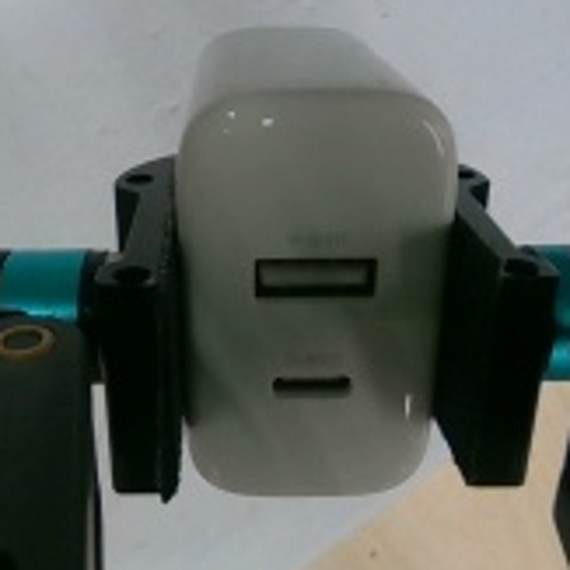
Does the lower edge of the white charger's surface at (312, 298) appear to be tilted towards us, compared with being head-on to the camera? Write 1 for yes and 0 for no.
0

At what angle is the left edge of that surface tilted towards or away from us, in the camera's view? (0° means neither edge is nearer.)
Towards us by 8 degrees.

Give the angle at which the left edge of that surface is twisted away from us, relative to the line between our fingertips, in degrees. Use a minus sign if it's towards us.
0

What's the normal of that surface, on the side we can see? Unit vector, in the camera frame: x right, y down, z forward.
(0.09, 0.37, -0.92)

